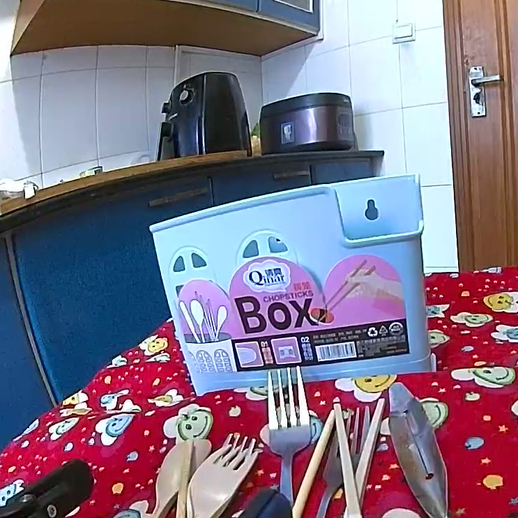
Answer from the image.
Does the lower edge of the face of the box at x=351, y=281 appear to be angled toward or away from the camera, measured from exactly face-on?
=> Away.
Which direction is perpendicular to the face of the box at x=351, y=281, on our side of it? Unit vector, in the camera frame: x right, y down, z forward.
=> [-0.31, 0.20, -0.93]
